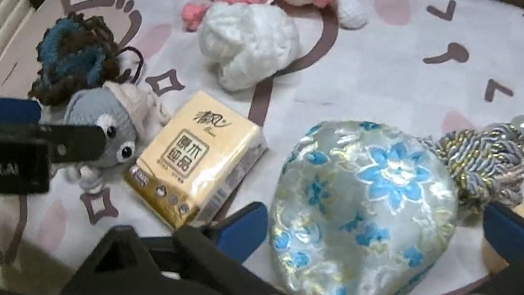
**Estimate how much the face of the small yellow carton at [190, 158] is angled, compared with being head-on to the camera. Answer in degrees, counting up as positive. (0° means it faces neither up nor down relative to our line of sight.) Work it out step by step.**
Normal (right, down, forward): x=-0.17, y=-0.43, z=-0.88
Result: 26

